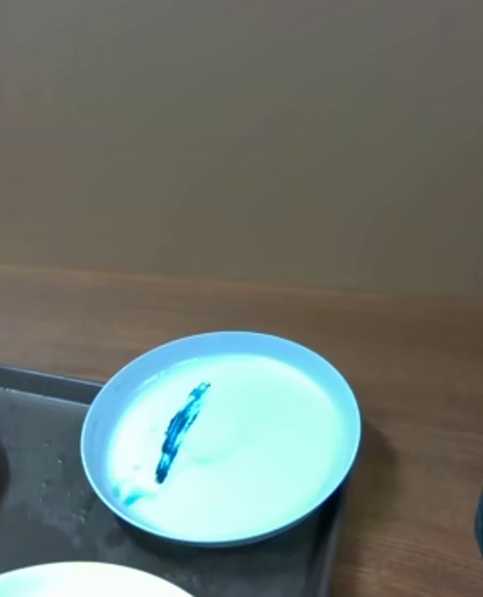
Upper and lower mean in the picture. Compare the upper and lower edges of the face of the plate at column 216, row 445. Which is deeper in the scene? the upper edge
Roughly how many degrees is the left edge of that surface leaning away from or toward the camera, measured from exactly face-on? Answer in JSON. {"direction": "away", "degrees": 6}
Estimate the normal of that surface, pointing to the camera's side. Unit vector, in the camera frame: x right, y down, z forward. [-0.05, -0.82, -0.57]
